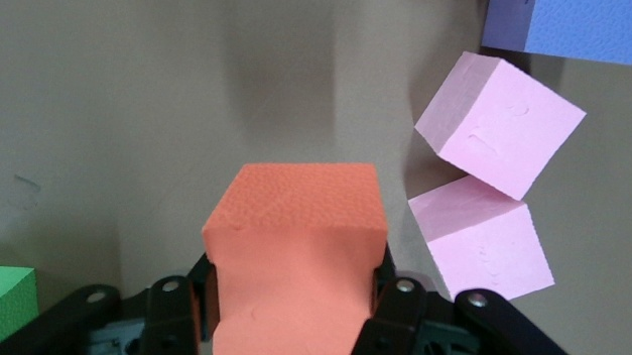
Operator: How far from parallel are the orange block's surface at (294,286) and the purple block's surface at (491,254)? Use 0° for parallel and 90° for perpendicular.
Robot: 2°
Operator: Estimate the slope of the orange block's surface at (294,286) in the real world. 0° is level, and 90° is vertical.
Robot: 1°
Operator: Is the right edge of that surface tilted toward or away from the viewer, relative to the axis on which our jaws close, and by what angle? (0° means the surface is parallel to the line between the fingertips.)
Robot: 0°
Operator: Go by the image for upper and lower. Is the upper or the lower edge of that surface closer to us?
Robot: Upper
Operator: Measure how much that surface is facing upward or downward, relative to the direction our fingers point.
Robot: 9° down
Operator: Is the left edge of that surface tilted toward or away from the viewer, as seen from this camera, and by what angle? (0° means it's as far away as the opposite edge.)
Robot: 5° away
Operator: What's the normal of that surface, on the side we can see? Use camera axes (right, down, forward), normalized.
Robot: [-0.03, 0.39, -0.92]
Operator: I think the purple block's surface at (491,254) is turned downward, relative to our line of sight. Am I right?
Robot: Yes
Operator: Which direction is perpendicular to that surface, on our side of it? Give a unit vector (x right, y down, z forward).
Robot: [-0.01, 0.37, -0.93]
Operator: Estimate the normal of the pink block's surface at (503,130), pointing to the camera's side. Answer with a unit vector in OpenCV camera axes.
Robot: [-0.01, 0.37, -0.93]
